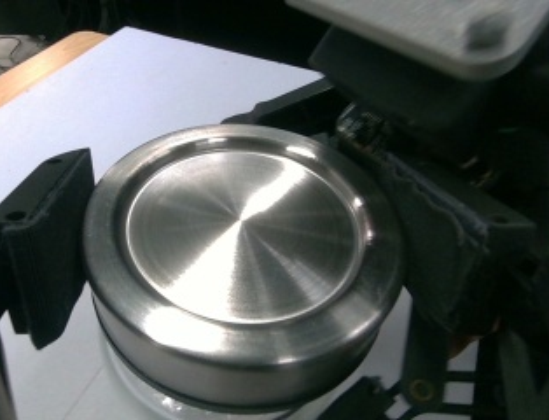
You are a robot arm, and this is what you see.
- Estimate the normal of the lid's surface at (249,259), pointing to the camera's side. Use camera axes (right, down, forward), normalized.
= x=0.12, y=-0.66, z=-0.75
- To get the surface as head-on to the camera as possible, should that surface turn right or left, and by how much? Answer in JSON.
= {"turn": "left", "degrees": 5}
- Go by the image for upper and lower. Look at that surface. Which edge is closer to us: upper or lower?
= lower
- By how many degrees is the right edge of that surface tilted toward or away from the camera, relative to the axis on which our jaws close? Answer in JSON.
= {"direction": "none", "degrees": 0}
